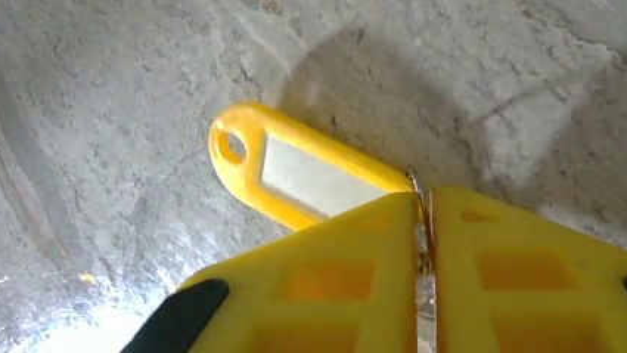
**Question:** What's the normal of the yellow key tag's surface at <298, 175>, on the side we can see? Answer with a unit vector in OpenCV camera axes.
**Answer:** (-0.57, 0.25, -0.78)

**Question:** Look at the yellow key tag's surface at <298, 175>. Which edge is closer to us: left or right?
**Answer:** Right

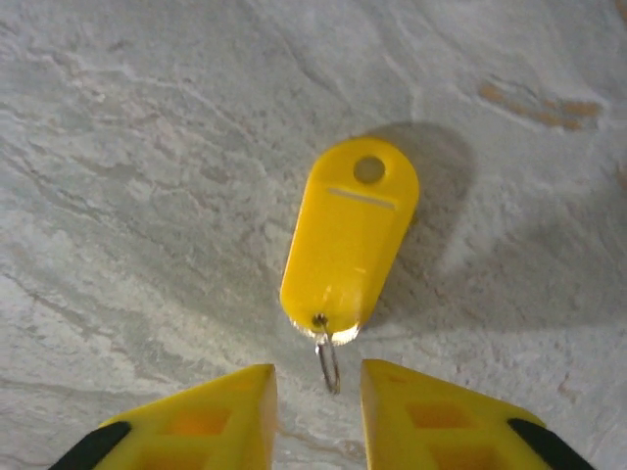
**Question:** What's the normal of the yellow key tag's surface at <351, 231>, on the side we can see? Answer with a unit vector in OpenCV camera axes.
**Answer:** (-0.03, 0.46, -0.89)

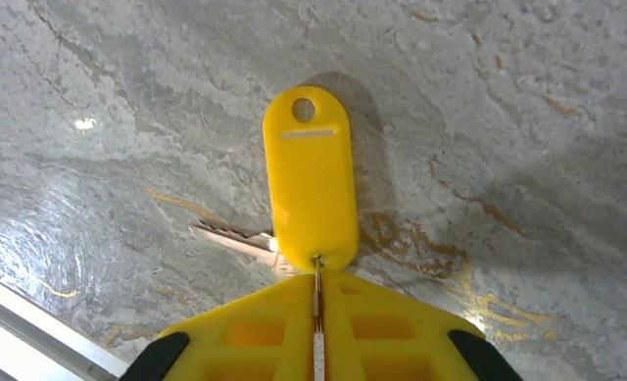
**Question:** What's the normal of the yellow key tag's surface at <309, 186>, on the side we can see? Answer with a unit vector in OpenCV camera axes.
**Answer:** (-0.16, 0.24, -0.96)

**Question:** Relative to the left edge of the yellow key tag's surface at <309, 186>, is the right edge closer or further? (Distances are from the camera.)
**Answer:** Closer

